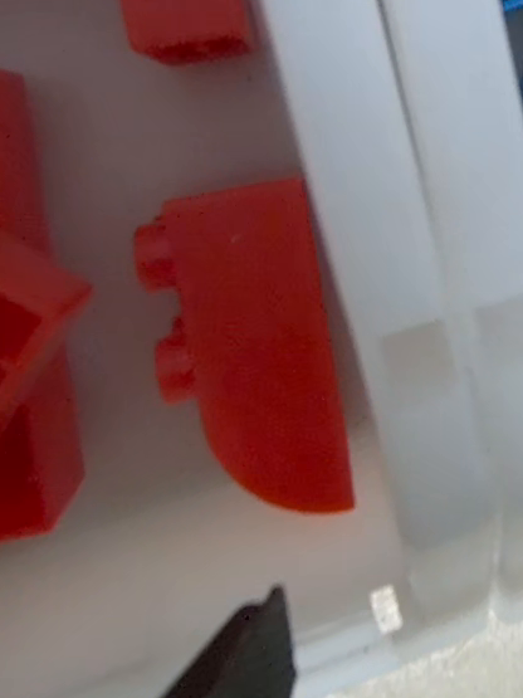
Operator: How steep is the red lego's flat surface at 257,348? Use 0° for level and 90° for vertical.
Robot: 3°
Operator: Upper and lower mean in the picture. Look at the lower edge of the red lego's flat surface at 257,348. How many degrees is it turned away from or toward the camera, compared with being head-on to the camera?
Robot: away from the camera by 14°
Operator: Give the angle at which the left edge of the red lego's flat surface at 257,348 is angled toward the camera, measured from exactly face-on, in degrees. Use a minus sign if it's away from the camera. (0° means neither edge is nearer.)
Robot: -6
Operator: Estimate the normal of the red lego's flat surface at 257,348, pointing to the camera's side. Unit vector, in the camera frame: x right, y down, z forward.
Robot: [-0.09, 0.24, -0.97]
